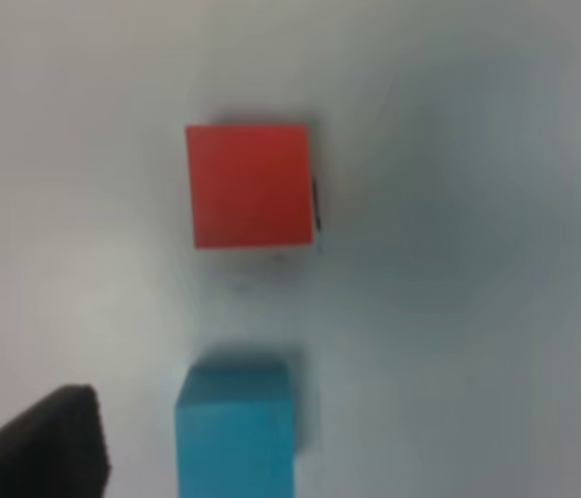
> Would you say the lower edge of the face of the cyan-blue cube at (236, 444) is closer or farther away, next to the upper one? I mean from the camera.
farther away
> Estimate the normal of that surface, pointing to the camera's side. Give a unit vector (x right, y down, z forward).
x=0.09, y=0.11, z=-0.99
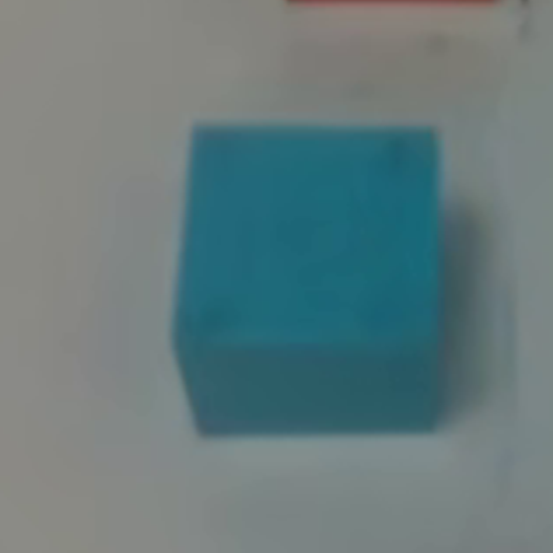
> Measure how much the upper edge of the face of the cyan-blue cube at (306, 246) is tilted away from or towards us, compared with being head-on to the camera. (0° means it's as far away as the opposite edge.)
24° away from us
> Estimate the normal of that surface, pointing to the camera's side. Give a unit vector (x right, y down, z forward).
x=-0.03, y=-0.40, z=-0.92
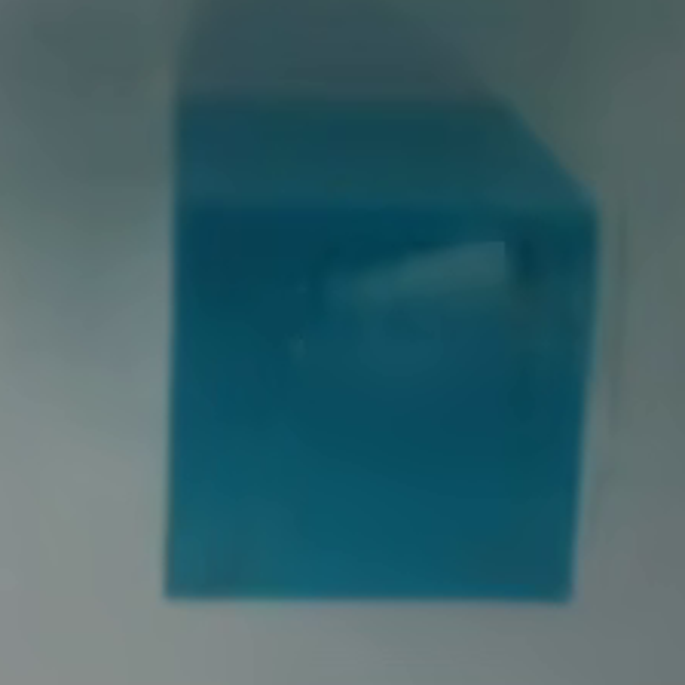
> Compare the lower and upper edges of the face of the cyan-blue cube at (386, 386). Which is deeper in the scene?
the lower edge
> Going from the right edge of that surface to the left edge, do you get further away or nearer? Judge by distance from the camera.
nearer
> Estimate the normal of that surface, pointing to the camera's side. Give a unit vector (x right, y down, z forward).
x=0.12, y=0.34, z=-0.93
